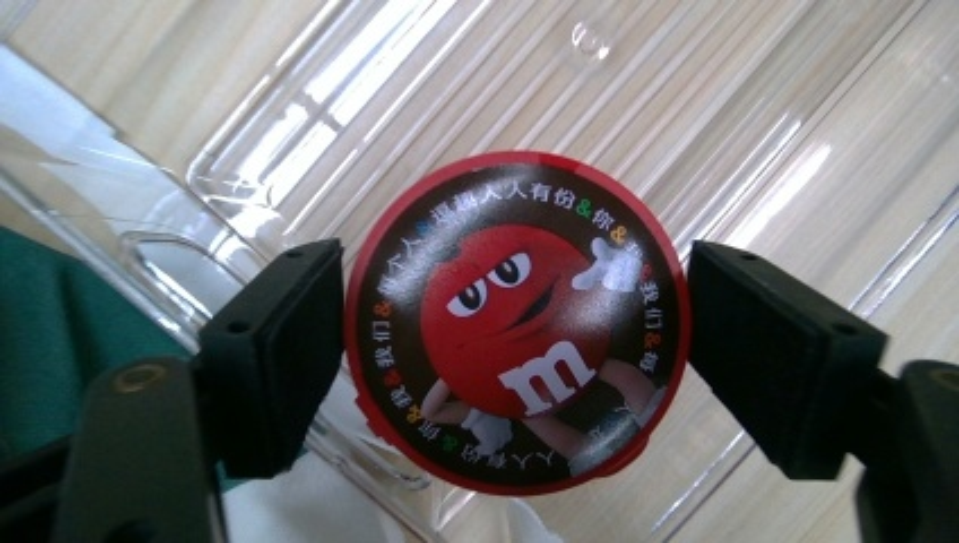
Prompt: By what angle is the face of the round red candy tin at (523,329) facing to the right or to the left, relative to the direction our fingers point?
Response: left by 1 degree

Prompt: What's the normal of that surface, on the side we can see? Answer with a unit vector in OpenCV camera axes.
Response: x=-0.02, y=0.03, z=-1.00

